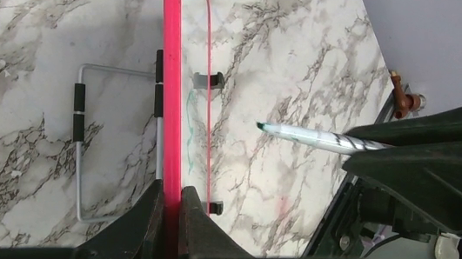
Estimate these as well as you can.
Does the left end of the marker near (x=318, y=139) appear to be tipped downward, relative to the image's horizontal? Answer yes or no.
no
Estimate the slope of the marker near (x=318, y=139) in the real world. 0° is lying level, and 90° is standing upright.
38°
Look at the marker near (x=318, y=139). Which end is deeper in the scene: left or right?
right
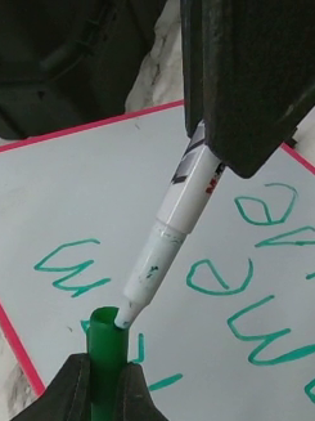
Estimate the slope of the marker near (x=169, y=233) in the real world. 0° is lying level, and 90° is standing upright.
28°
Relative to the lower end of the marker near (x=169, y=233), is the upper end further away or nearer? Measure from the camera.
nearer
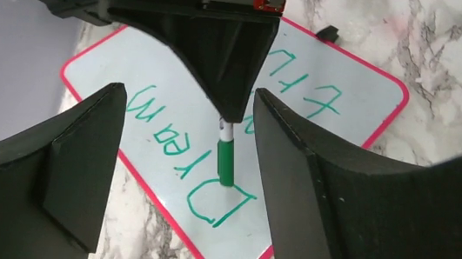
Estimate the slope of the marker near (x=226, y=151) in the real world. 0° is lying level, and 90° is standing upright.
40°
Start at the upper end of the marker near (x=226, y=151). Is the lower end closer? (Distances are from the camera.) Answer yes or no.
no
